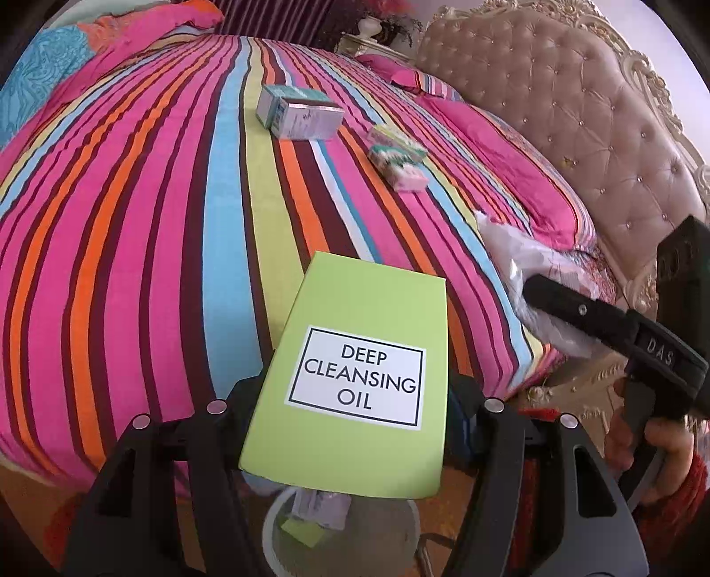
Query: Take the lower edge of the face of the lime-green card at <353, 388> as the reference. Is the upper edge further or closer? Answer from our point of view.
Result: further
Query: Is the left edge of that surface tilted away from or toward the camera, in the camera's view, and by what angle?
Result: 6 degrees toward the camera
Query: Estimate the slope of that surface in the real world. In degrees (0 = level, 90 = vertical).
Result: 17 degrees
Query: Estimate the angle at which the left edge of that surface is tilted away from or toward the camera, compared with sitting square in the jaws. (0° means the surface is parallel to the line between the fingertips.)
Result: 5 degrees toward the camera
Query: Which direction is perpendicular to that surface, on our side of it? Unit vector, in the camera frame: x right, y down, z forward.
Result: (0.11, -0.62, -0.77)
